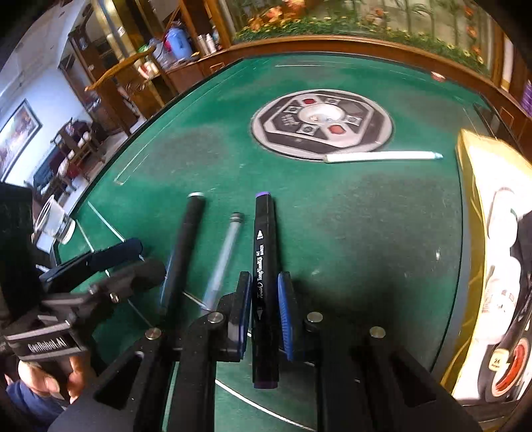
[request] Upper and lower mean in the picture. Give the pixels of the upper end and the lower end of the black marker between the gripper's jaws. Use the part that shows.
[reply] <266, 192> and <265, 389>
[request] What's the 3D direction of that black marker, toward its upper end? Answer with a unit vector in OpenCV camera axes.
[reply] x=0.01, y=-0.73, z=0.69
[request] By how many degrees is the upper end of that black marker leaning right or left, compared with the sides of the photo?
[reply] 0 degrees
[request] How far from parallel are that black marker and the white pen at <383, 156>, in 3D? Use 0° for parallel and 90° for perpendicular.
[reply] 88 degrees
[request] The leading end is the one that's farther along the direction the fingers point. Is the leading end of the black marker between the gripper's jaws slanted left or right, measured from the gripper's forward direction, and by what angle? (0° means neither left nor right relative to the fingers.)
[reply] right by 1 degree
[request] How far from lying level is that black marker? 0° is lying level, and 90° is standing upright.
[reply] 9 degrees
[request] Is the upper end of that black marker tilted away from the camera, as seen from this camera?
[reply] yes
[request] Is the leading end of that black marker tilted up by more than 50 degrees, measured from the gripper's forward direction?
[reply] no
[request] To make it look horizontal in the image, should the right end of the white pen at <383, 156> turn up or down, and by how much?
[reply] turn it down by 2 degrees
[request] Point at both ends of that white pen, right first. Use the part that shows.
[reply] <442, 156> and <323, 160>
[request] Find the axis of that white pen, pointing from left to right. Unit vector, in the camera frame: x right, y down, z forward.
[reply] x=0.98, y=-0.11, z=-0.18
